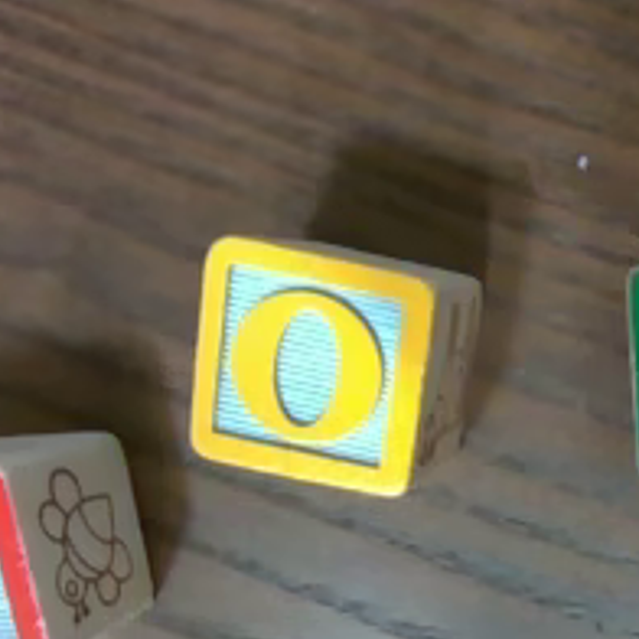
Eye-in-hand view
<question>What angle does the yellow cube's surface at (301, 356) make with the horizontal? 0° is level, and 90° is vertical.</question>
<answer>1 degree.</answer>
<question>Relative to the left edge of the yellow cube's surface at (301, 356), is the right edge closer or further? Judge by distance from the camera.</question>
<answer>Closer.</answer>
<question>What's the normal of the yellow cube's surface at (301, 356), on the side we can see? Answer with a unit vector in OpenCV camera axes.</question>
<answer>(-0.35, 0.05, -0.94)</answer>
